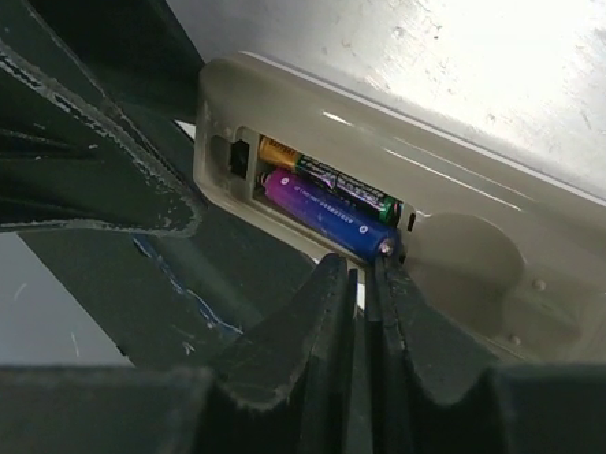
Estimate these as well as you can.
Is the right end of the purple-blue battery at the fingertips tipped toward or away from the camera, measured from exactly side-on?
Toward the camera.
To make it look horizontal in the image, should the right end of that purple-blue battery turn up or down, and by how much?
Turn it 30° up.
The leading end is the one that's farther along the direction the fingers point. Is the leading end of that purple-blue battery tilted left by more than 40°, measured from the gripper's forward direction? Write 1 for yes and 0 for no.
1
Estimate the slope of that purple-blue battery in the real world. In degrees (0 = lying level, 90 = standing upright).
6°.
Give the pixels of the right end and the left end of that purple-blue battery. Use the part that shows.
(393,252) and (264,177)
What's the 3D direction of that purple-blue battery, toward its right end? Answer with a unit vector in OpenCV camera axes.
(0.73, 0.45, -0.51)
